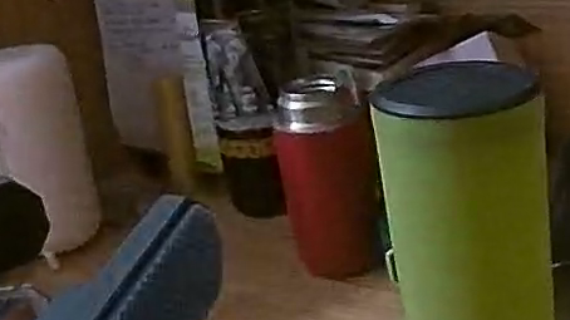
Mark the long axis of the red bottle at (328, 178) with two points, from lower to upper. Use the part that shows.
(344, 277) and (314, 77)
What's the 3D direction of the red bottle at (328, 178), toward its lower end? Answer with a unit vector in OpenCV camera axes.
x=0.13, y=0.94, z=0.30
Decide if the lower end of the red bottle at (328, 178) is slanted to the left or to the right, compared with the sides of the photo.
to the right
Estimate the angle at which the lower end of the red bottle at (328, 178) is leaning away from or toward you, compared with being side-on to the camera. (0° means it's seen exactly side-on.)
away from me by 20°
